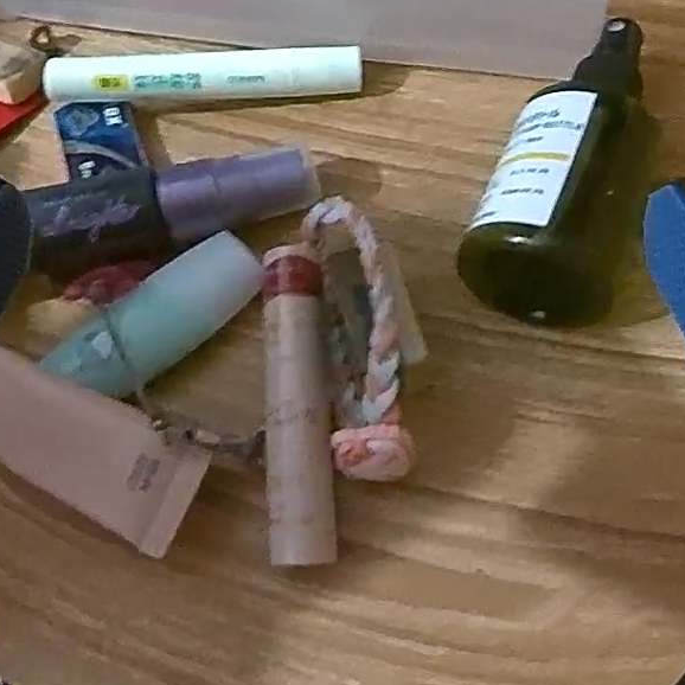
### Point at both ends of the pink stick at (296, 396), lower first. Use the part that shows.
(303, 567) and (292, 221)

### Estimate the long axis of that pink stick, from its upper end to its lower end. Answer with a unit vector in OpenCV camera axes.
x=0.05, y=0.95, z=-0.30

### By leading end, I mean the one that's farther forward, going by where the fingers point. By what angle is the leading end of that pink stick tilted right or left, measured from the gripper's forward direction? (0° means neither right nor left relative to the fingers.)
left by 3°

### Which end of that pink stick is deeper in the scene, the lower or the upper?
the upper end

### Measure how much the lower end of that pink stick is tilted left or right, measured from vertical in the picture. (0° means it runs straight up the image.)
right by 2°

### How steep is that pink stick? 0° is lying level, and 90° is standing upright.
4°

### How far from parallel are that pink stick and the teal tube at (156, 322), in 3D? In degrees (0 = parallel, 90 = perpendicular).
49°

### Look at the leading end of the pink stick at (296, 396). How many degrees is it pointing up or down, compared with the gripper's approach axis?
up by 30°

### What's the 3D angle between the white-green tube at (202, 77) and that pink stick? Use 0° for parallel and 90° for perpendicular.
90°

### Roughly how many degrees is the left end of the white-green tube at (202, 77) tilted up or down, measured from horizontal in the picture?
down by 1°

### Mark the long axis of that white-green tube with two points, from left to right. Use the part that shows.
(41, 80) and (363, 72)

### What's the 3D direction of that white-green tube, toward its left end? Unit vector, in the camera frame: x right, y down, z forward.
x=-1.00, y=0.05, z=-0.01

